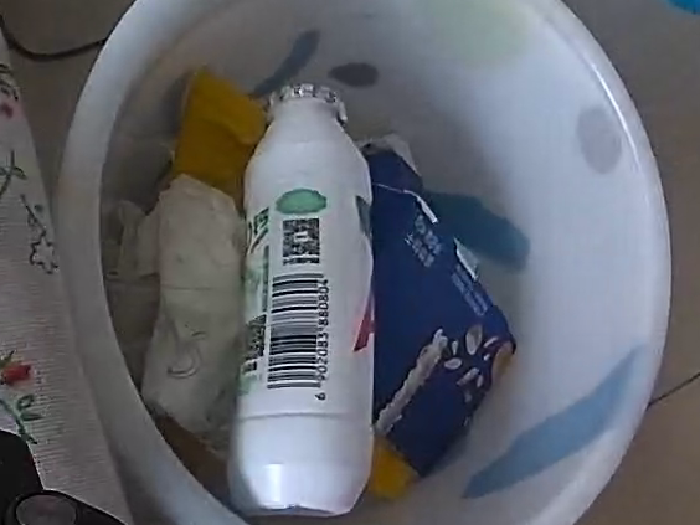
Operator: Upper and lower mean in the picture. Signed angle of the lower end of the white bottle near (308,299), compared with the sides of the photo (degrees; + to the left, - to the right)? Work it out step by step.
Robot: Ends: lower (286,513); upper (307,84)
Result: 3
